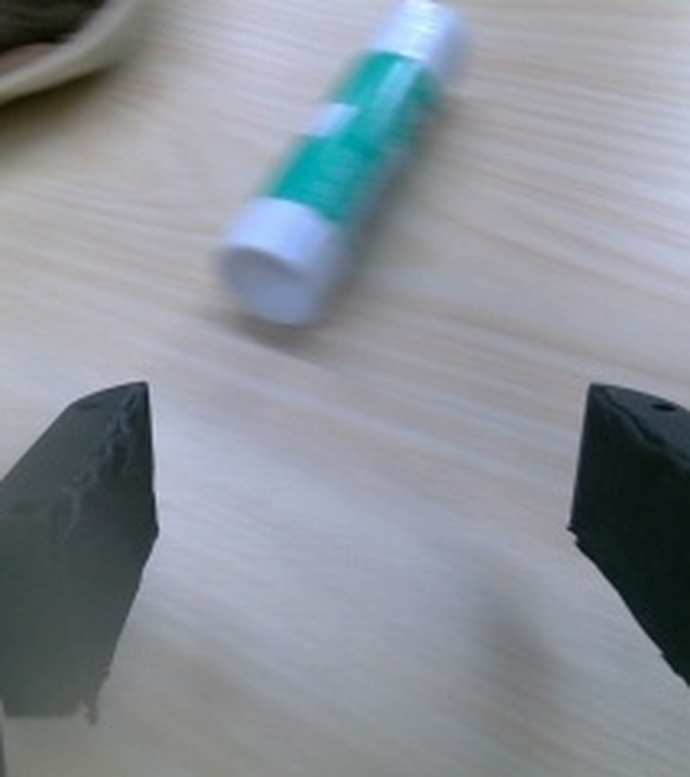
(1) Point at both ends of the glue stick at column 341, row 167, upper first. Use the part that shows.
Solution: column 441, row 2 and column 254, row 312
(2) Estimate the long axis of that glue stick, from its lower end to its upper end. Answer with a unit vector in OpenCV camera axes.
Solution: (0.41, -0.81, 0.43)
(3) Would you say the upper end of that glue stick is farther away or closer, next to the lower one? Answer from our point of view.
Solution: Farther away
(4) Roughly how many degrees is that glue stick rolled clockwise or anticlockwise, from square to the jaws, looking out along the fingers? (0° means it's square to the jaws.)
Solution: Clockwise by 33°
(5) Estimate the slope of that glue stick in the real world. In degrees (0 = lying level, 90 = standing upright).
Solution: 4°
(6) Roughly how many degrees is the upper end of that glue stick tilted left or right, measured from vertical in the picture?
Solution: Right by 31°
